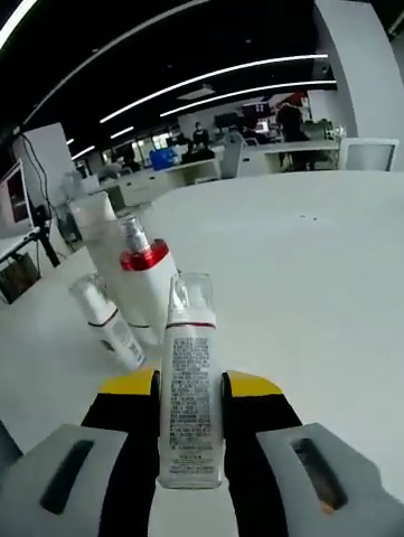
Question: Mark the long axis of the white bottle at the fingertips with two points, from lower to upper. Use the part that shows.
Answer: (x=189, y=489) and (x=191, y=273)

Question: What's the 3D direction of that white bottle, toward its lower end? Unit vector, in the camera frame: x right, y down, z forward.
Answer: (0.03, 0.62, -0.78)

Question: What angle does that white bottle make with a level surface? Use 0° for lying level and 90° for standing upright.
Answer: 8 degrees

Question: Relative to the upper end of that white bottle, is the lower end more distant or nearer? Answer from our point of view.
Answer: Nearer

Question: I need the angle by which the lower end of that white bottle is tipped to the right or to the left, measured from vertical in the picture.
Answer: To the left by 1 degree

